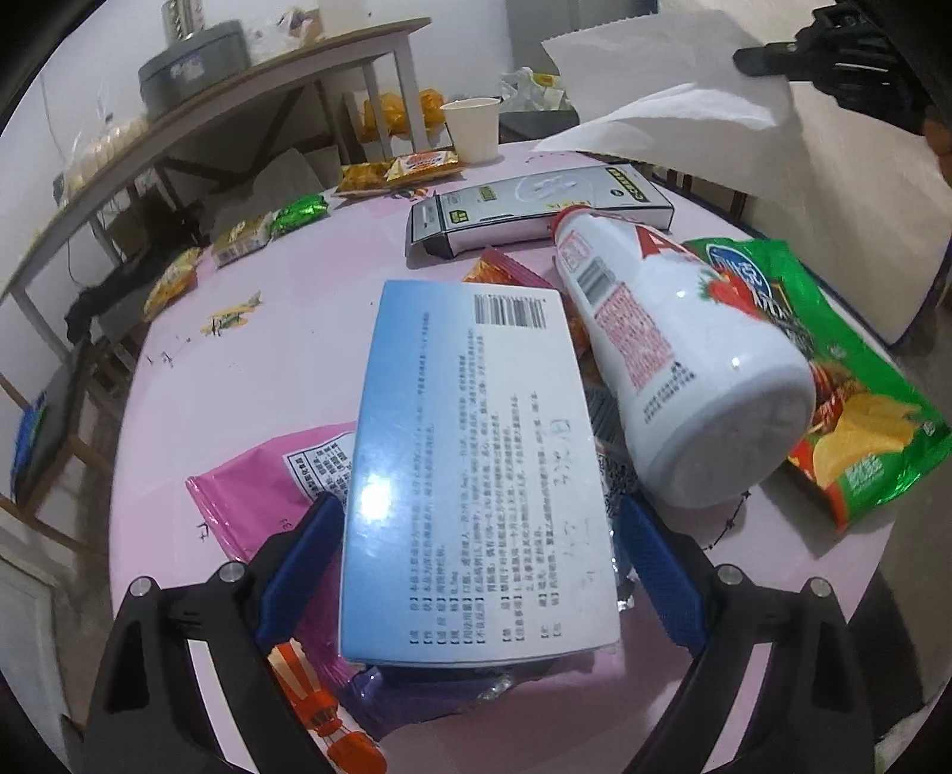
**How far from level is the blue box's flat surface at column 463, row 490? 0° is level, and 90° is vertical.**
13 degrees.

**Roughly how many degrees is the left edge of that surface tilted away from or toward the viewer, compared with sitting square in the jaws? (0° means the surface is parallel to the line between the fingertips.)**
Toward by 6 degrees.

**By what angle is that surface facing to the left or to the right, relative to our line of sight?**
Right by 5 degrees.

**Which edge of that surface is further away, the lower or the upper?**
Upper.

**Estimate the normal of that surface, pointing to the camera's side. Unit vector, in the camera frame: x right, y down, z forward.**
x=0.11, y=-0.59, z=-0.80

